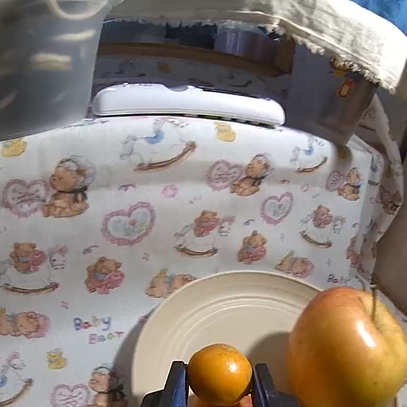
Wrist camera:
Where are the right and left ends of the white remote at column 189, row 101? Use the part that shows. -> column 285, row 118 and column 92, row 100
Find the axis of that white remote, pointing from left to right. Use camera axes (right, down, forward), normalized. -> (0.95, 0.02, 0.31)
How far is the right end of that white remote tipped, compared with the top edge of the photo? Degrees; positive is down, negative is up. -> 5
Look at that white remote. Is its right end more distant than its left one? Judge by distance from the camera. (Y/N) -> Y
